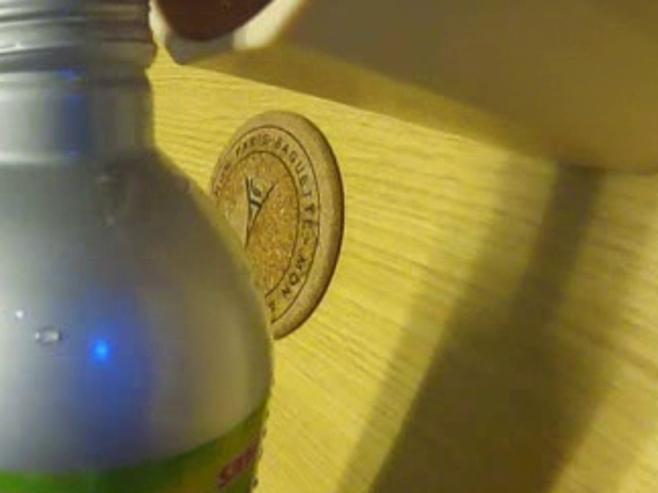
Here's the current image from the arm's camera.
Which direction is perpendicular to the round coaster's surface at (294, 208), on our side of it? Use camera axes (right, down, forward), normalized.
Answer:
x=-0.74, y=-0.16, z=-0.65
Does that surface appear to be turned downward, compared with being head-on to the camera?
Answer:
No
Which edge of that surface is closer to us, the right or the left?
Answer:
The right edge
